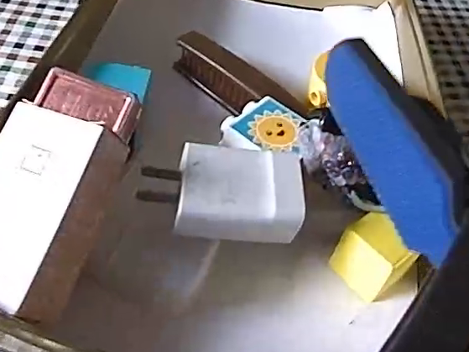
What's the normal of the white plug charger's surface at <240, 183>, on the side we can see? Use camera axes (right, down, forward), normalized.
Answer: x=0.20, y=-0.60, z=-0.78
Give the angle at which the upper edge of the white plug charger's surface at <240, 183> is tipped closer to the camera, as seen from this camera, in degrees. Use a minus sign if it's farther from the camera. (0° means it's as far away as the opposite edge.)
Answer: -37
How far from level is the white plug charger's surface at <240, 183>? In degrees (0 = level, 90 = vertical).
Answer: 3°
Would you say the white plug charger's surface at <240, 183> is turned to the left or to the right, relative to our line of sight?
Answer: to the right
